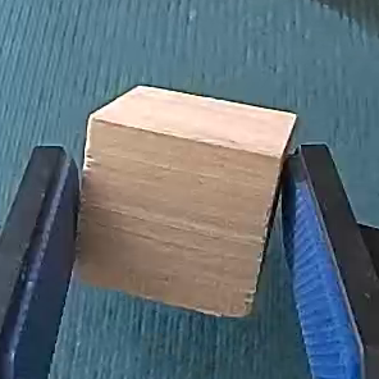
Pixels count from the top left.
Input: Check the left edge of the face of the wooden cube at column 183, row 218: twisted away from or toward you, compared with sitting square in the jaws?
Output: away
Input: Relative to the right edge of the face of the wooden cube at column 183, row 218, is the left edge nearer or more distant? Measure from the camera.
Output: more distant
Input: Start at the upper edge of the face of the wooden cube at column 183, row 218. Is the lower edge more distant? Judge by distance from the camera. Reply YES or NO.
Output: YES
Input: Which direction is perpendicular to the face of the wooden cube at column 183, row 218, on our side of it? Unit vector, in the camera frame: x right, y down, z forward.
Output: [-0.21, 0.39, -0.90]
